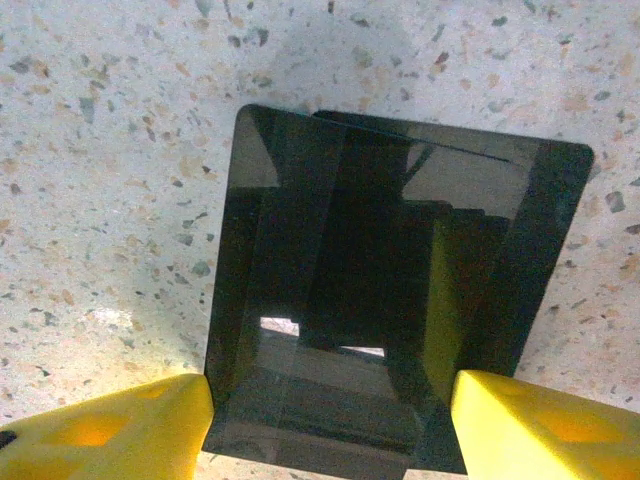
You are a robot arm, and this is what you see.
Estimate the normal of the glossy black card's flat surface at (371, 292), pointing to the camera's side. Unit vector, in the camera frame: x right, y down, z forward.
x=0.00, y=0.35, z=-0.94
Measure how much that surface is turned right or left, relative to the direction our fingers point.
1° right
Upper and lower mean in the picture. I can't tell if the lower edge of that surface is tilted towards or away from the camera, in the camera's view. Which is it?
Away
